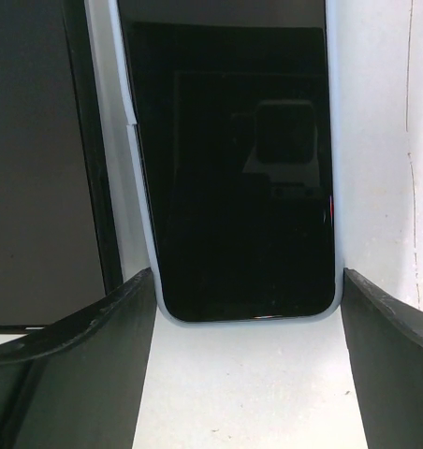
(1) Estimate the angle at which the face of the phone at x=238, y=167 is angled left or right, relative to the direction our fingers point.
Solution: 1° left
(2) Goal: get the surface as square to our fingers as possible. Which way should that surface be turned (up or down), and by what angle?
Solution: turn it 37° down
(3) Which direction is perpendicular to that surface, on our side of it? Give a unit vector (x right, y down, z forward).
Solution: (-0.13, 0.23, -0.96)
